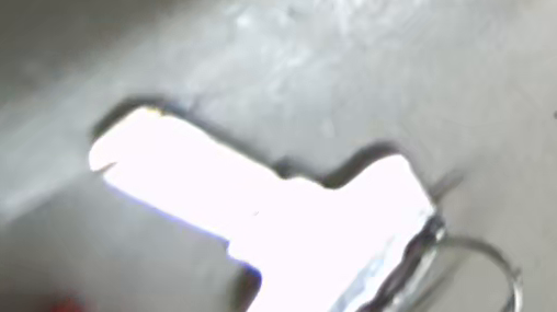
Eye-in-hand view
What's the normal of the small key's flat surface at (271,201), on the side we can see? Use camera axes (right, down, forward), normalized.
x=0.24, y=0.53, z=-0.81
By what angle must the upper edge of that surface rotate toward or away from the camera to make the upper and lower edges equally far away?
turn it 35° away from the camera
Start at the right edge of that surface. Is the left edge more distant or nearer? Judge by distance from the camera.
nearer
